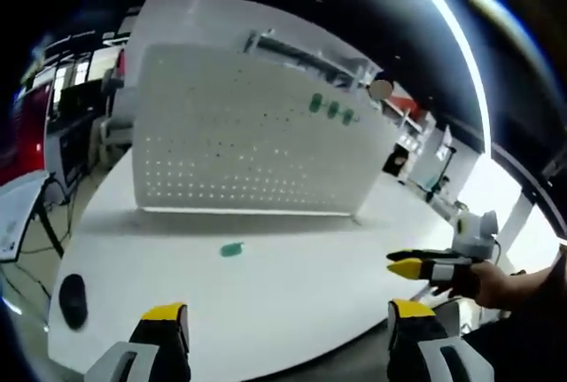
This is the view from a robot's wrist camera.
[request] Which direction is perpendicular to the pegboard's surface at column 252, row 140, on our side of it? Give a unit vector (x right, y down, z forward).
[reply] x=0.36, y=0.54, z=-0.76
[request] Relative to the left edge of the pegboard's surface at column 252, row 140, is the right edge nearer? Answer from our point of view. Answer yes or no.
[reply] no
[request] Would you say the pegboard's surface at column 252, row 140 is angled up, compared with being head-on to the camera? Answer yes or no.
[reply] no
